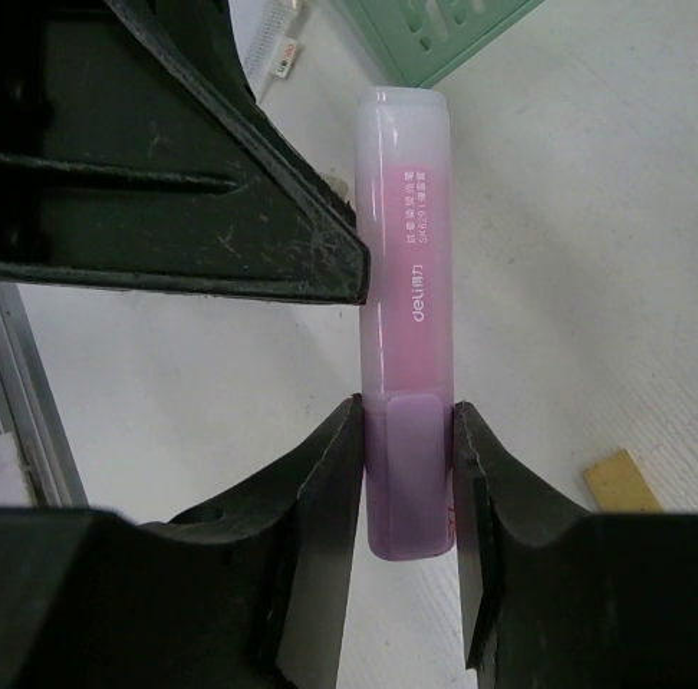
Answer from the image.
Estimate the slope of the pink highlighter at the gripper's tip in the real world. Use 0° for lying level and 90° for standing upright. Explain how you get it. Ends: lower (409, 560); upper (403, 88)
Axis, upper to lower (right, down, forward): (0.01, 1.00, -0.02)
Up: (-0.46, -0.25, -0.85)
Result: 14 degrees
